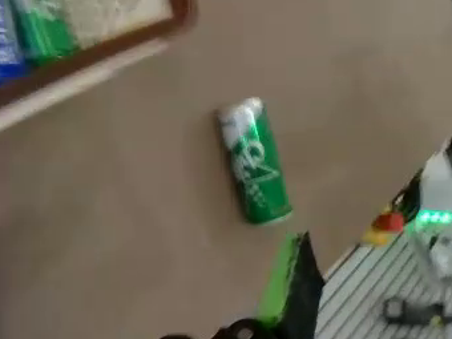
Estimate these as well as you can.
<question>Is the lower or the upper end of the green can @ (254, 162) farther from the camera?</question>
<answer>lower</answer>
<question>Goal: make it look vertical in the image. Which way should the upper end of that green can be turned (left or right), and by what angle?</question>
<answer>turn it right by 13 deg</answer>
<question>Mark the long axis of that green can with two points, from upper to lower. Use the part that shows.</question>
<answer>(240, 100) and (269, 224)</answer>
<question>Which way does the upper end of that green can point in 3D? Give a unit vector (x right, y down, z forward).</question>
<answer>x=-0.23, y=-0.96, z=-0.15</answer>
